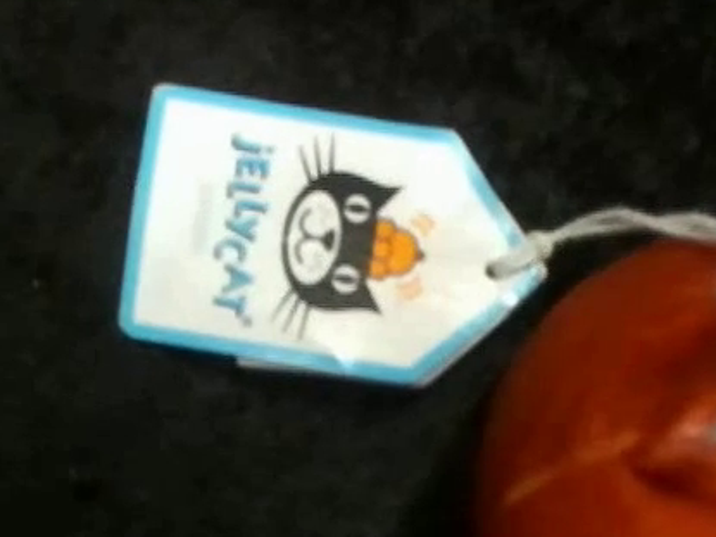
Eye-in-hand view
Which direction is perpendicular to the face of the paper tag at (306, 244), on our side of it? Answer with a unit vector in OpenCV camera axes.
[0.27, -0.08, -0.96]
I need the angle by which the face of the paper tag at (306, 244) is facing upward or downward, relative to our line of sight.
Upward by 6 degrees.
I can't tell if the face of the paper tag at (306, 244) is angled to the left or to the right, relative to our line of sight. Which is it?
To the right.
